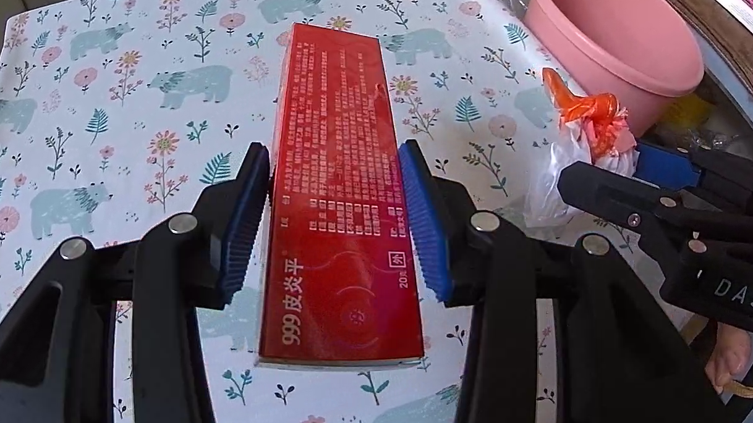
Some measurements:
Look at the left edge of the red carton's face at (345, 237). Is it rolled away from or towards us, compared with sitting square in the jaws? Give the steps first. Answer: Normal (right, down, forward): (0.31, -0.46, -0.83)
Line between the fingertips: (0.99, -0.02, 0.12)
Result: Towards
